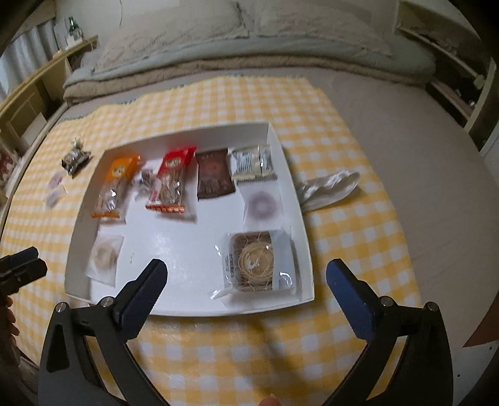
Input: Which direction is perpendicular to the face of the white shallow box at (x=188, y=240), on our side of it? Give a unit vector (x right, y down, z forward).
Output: x=-0.01, y=-0.49, z=-0.87
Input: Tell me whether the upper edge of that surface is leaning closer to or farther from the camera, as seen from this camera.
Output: farther
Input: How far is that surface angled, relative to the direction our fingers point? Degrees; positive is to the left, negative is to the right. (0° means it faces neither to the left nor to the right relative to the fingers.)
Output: 3
